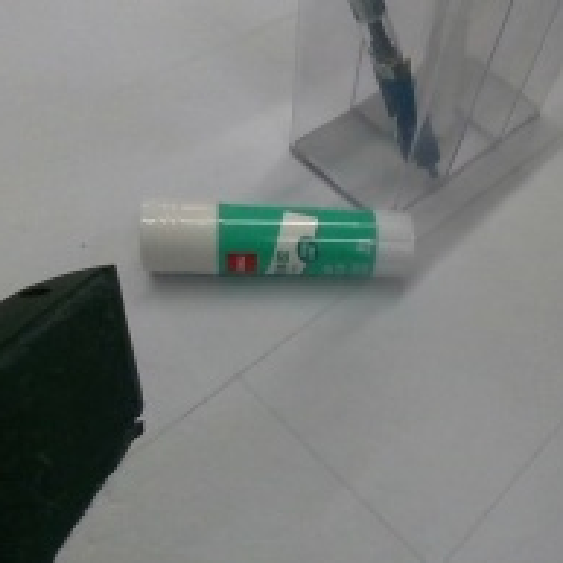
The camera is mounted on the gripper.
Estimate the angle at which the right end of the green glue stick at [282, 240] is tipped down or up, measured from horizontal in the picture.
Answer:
2° down
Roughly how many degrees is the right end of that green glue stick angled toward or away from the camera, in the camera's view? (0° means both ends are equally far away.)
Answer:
5° away from the camera
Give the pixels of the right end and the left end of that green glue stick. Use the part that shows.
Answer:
[413, 246] and [141, 235]
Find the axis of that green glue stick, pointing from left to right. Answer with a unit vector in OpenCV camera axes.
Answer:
[1.00, 0.02, 0.08]
